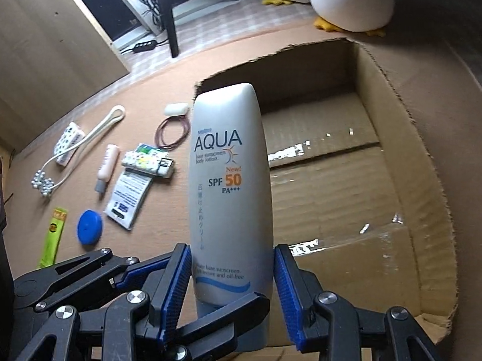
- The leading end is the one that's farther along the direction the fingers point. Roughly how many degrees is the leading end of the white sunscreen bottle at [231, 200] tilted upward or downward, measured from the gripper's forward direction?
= Up by 68°.
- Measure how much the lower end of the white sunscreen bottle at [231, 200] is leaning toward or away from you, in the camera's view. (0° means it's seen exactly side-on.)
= Toward by 4°.
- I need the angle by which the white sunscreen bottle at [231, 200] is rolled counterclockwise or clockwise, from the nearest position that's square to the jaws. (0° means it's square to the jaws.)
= CCW by 3°.
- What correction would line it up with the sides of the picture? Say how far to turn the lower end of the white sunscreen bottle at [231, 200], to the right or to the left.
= Turn it left by 3°.
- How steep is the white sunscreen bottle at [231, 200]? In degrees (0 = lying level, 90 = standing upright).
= 15°.
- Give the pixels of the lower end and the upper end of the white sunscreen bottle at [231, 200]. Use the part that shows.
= [236, 317] and [225, 83]
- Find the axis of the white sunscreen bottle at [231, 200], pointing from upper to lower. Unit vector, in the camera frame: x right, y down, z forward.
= [0.05, 0.99, -0.14]
